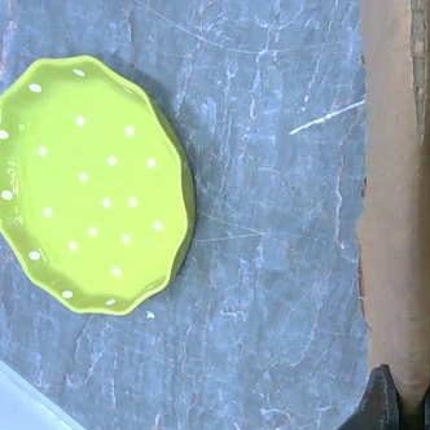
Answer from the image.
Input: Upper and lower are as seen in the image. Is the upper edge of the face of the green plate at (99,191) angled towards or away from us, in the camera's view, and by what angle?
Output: Towards by 4 degrees
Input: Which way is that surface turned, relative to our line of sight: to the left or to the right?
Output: Left
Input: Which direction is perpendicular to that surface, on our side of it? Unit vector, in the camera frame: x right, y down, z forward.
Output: x=-0.60, y=0.07, z=-0.80
